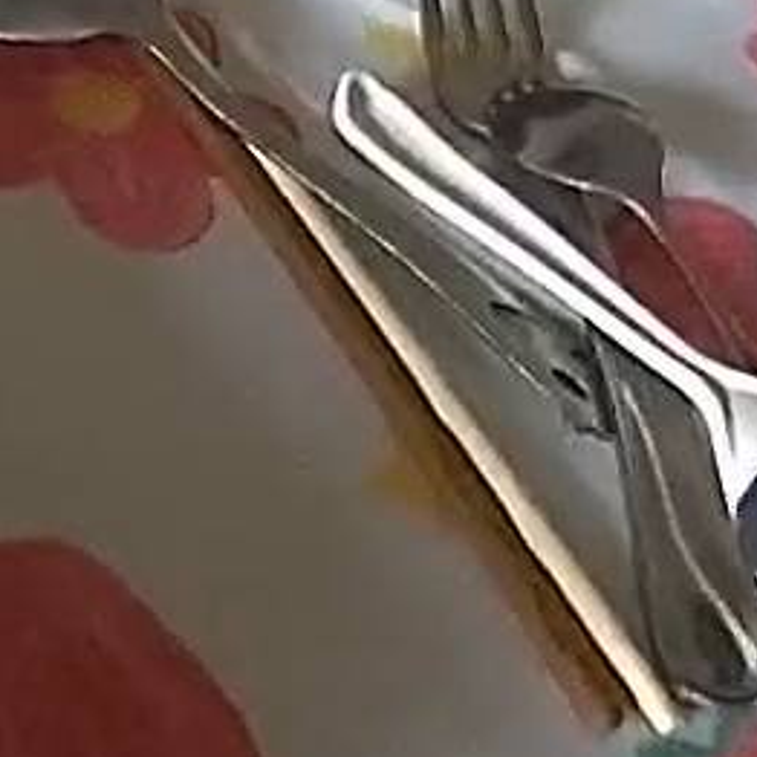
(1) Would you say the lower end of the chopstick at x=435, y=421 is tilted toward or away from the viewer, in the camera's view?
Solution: Toward
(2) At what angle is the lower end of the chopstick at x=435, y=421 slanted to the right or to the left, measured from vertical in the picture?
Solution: 35° right
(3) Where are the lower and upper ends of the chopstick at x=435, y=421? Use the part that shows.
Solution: x=652, y=747 and x=205, y=101
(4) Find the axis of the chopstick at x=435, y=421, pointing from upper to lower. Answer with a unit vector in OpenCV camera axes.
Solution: (0.50, 0.72, -0.48)
